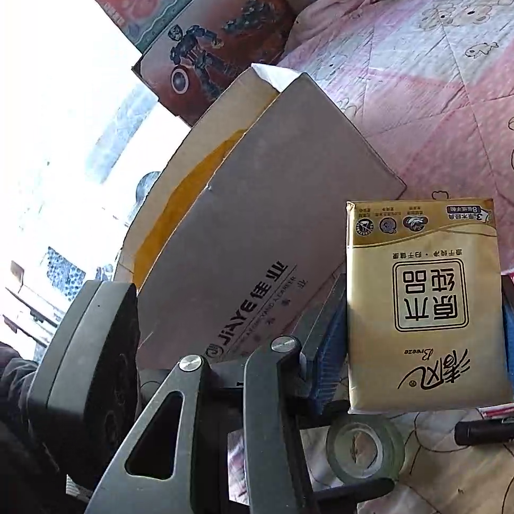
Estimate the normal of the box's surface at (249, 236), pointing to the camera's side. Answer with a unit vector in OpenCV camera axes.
x=0.22, y=0.51, z=-0.83
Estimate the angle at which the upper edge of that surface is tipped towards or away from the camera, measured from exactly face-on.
28° towards
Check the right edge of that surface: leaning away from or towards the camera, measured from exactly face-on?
Away
